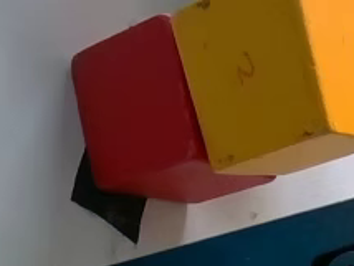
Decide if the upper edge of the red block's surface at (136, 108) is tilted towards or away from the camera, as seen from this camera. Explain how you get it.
Normal (right, down, forward): [-0.66, -0.14, -0.74]
Result: Away from the camera
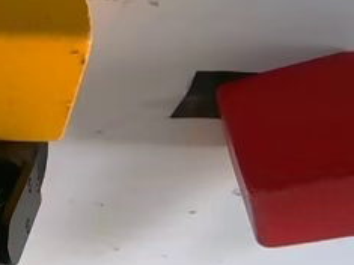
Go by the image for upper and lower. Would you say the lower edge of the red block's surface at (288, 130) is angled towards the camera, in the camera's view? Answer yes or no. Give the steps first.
Normal (right, down, forward): [-0.19, -0.51, -0.84]
Result: Yes
